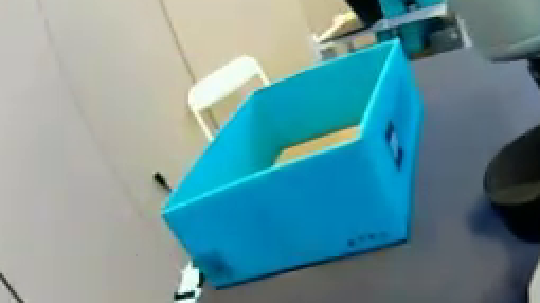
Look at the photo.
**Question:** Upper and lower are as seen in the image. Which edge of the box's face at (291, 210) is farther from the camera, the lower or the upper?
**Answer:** lower

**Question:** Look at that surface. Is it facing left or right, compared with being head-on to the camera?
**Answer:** left

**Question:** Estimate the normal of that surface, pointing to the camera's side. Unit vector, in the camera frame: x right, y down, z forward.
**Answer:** (-0.29, 0.51, -0.81)

